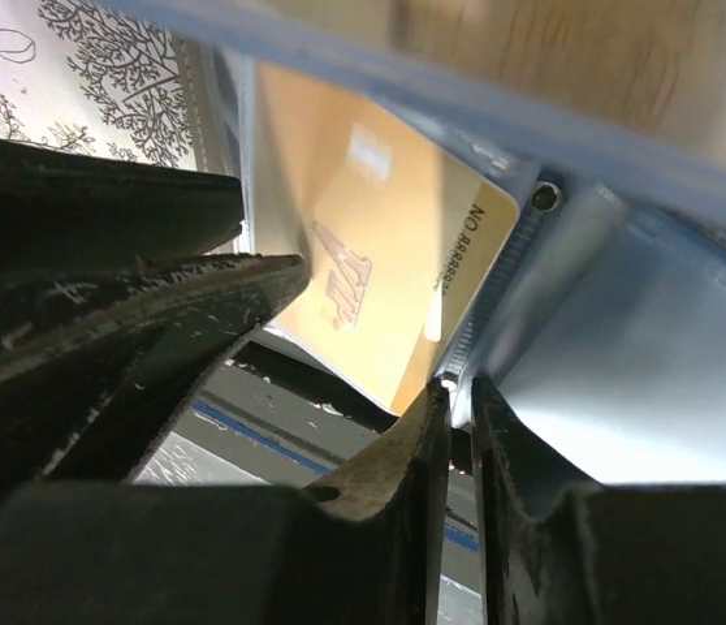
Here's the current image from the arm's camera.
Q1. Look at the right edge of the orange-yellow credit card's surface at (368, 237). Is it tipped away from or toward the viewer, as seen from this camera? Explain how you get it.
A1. Normal (right, down, forward): x=-0.58, y=0.57, z=-0.58
Result: toward the viewer

